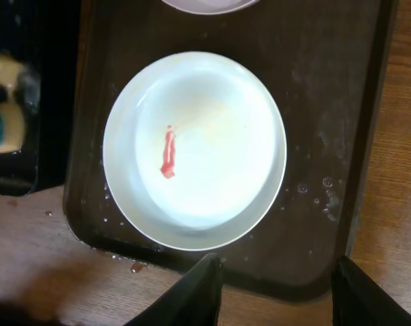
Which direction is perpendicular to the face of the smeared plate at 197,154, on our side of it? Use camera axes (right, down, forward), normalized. [-0.42, 0.00, -0.91]
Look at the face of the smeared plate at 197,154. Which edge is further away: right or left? left
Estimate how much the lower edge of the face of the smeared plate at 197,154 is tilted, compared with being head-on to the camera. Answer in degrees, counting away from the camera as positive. -2
